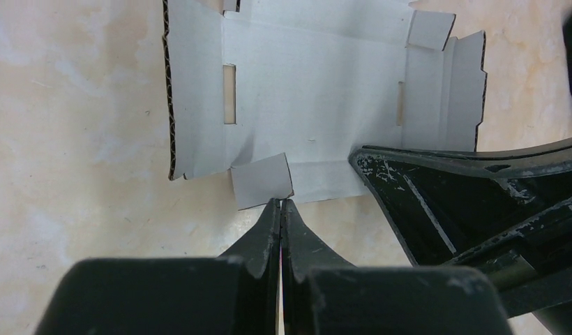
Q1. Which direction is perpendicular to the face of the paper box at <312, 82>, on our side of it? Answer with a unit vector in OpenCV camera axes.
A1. (0.44, 0.12, -0.89)

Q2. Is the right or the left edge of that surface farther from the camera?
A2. right

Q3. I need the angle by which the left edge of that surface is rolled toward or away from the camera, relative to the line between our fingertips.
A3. 25° toward

